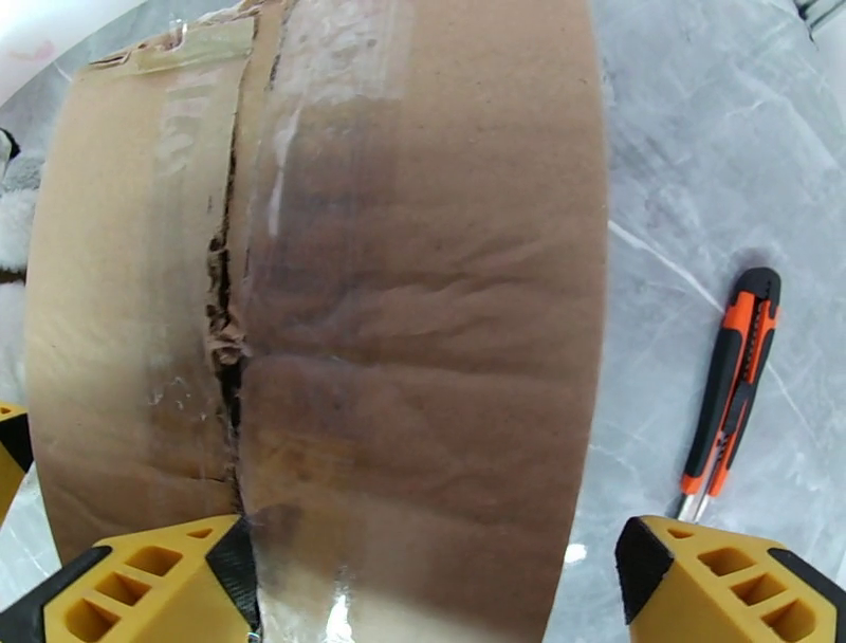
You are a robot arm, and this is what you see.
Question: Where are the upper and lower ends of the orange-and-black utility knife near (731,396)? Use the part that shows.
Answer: (759,265) and (684,521)

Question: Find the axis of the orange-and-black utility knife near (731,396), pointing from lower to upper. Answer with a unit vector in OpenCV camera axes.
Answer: [0.24, -0.97, -0.07]

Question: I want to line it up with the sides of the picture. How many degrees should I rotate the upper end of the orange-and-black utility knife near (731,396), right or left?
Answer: Turn it left by 16 degrees

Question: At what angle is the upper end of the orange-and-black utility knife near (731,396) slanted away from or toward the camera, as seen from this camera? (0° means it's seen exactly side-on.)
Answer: Toward by 3 degrees

